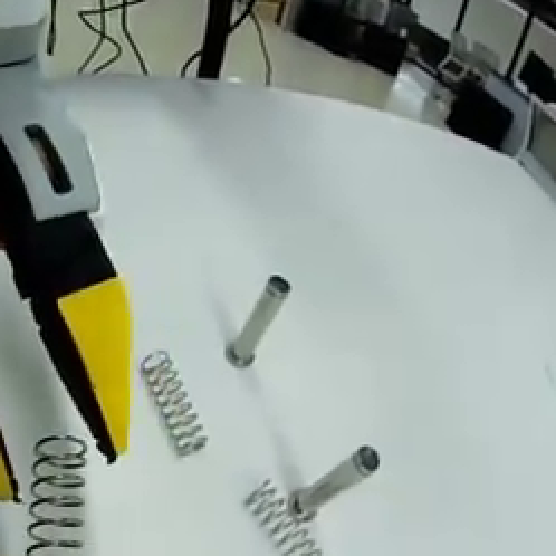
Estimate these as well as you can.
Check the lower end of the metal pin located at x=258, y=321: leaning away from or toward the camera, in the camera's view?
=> away from the camera
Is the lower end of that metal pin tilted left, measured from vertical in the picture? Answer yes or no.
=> yes
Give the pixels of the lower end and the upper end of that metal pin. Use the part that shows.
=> x=233, y=365 and x=283, y=278
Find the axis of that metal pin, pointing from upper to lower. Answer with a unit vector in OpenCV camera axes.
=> [-0.38, 0.67, 0.63]
